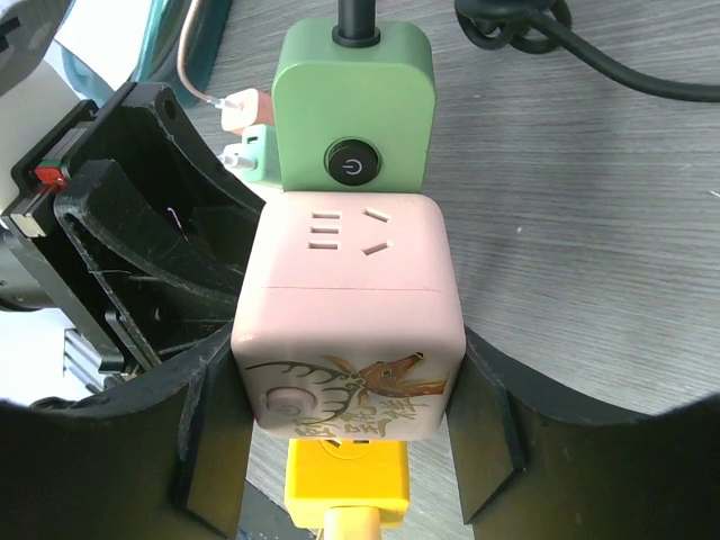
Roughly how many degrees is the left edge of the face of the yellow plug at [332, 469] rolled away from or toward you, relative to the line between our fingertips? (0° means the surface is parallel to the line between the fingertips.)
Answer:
1 degree toward.
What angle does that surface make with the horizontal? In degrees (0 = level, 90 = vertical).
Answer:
50 degrees.
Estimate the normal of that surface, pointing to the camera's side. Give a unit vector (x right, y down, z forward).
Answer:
(0.03, -0.48, -0.88)
